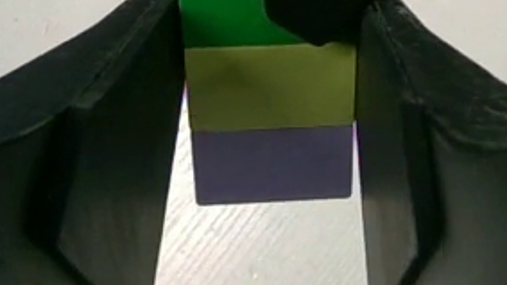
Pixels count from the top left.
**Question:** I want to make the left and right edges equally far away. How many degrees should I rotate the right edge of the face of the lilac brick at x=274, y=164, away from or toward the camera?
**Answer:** Turn it away from the camera by 2°.

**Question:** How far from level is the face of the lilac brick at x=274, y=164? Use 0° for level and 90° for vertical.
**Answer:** 45°.

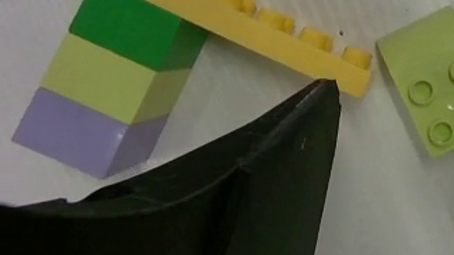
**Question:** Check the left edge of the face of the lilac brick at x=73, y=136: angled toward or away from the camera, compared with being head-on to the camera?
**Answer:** Away.

